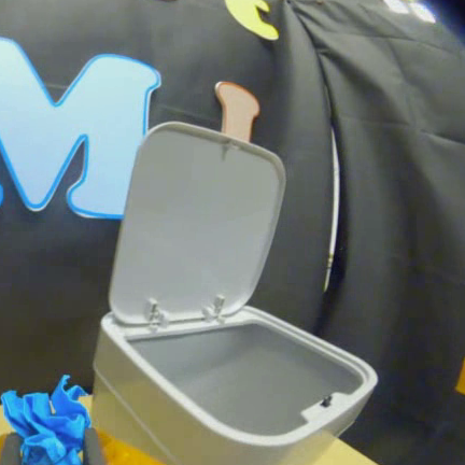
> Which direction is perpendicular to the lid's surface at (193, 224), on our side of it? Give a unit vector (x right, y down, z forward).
[0.71, 0.26, -0.65]
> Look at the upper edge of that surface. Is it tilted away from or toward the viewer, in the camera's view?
Toward the viewer
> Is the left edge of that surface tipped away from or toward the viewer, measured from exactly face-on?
Toward the viewer
